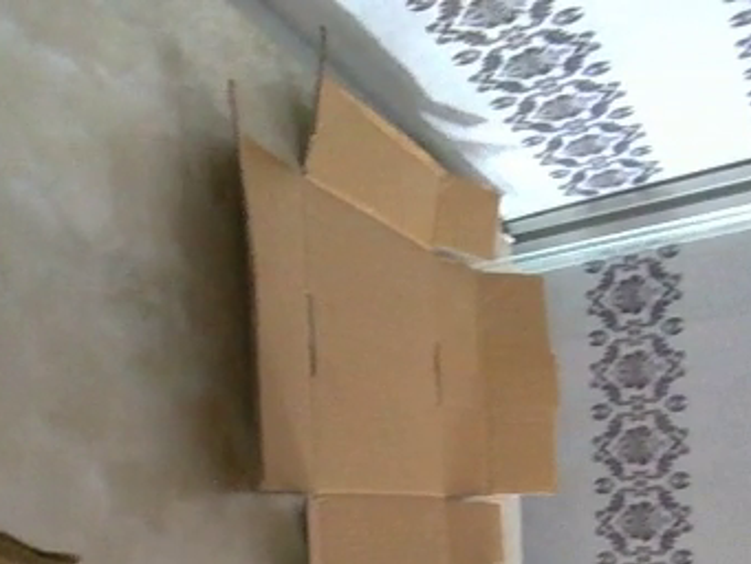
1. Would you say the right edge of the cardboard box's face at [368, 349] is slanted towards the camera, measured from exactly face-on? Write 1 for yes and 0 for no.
0
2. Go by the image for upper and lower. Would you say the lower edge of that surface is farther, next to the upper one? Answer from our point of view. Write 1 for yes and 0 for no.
0
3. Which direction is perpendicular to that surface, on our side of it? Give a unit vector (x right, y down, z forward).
x=0.89, y=-0.16, z=-0.43
